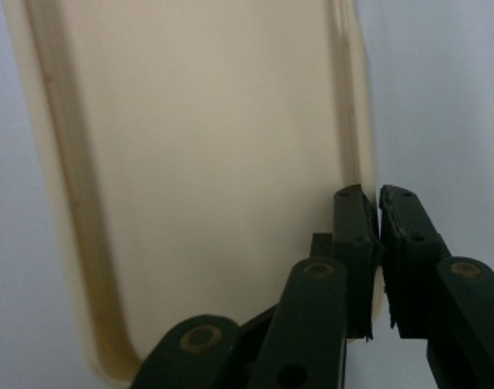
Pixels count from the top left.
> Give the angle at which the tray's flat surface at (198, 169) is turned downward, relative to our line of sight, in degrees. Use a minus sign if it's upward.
4
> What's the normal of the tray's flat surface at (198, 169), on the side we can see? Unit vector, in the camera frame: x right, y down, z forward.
[-0.01, 0.14, -0.99]
